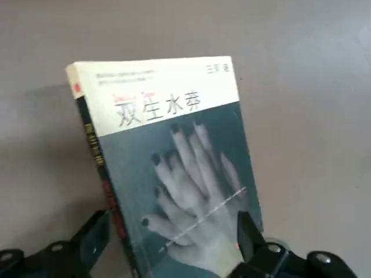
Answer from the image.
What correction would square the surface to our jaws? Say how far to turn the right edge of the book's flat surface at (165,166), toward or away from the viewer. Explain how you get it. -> Normal (right, down, forward): [0.66, -0.10, -0.75]
Line between the fingertips: [1.00, 0.00, -0.02]
Result: Turn it 42 degrees toward the viewer
